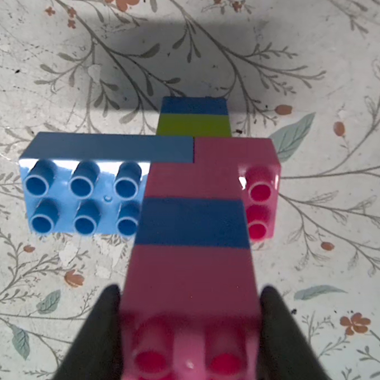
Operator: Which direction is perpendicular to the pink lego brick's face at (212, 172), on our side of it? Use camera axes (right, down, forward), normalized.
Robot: [0.03, -0.81, -0.58]
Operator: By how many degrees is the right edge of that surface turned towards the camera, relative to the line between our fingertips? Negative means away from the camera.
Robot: -2
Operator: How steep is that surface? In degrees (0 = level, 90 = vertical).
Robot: 90°
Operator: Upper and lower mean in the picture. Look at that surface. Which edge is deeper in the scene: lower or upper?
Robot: Upper
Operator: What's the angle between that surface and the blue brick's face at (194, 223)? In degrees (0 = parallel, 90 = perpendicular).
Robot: 1°
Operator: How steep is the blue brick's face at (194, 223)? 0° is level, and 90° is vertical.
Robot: 90°
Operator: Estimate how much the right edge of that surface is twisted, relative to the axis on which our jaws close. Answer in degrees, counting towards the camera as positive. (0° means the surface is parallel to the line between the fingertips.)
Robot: -2
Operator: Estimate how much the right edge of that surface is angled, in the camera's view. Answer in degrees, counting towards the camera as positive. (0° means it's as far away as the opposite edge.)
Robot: -4
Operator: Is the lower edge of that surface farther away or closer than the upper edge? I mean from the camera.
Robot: Closer
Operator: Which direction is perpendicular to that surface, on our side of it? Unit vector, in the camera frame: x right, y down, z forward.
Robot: [0.03, -0.82, -0.57]
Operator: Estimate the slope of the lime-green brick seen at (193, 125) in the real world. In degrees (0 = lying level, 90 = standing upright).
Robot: 2°
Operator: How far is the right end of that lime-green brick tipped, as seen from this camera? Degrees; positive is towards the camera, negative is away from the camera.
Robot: 2
